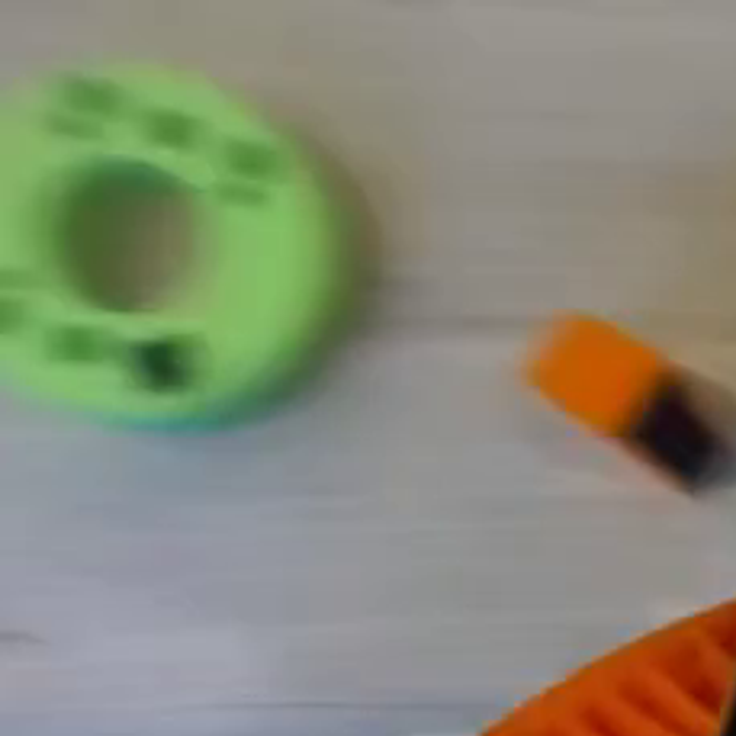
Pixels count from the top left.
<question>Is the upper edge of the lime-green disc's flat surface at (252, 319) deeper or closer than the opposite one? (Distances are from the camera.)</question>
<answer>Deeper</answer>
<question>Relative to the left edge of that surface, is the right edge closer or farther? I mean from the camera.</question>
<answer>Closer</answer>
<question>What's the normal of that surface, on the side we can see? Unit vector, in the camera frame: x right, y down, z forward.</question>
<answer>x=-0.37, y=-0.20, z=-0.91</answer>
